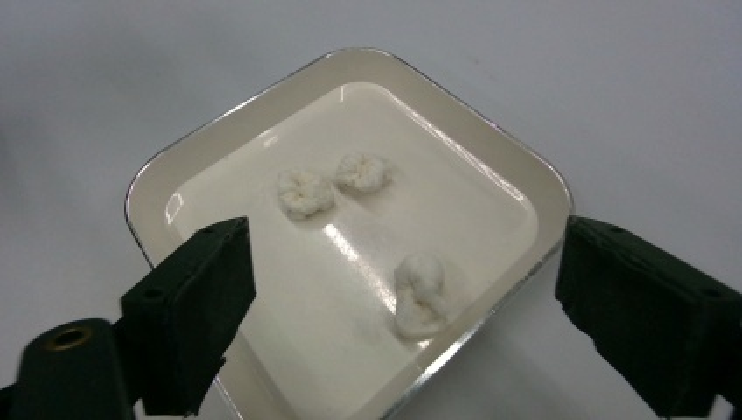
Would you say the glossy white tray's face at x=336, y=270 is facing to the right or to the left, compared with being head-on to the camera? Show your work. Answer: Normal (right, down, forward): (-0.08, -0.52, -0.85)
Result: Left
